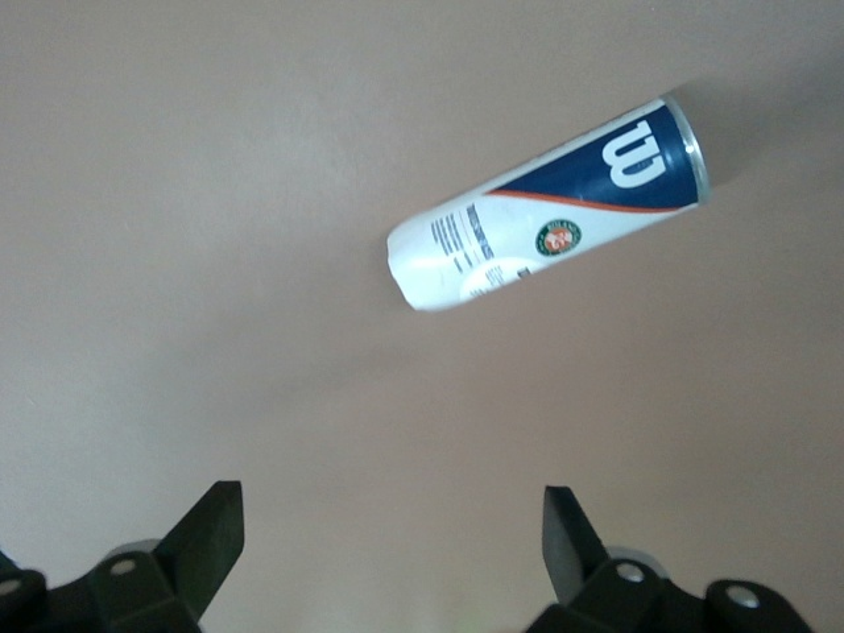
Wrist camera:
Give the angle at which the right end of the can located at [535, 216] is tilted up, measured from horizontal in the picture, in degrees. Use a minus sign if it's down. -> 25
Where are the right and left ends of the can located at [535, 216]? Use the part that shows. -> [697, 140] and [396, 282]
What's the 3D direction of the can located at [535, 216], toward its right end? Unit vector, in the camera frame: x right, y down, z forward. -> [0.86, -0.38, -0.34]
